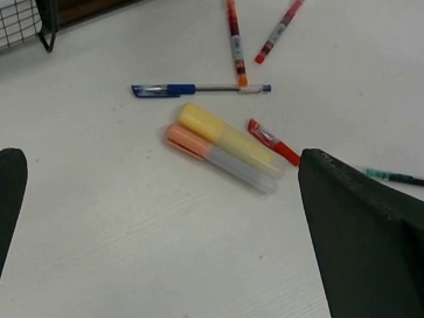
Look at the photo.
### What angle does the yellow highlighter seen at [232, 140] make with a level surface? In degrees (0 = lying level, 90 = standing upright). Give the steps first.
Ends: right [283, 171]; left [181, 110]
Axis, left to right (right, down, forward): [0.85, 0.51, 0.16]
Up: [0.25, -0.30, -0.92]
Result: 5 degrees

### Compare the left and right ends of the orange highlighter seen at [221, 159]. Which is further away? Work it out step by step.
Ends: left [167, 130]; right [276, 189]
Axis, right to left (right, down, forward): [-0.87, -0.47, -0.14]
Result: the right end

